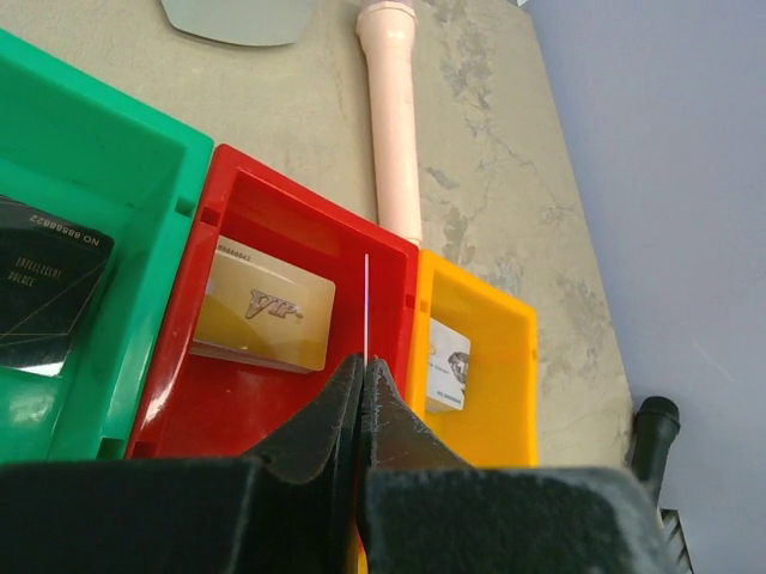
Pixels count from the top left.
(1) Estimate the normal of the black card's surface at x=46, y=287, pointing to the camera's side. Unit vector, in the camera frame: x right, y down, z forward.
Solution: (0.66, -0.21, -0.72)
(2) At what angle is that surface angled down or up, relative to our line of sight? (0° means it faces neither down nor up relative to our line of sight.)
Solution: 12 degrees up
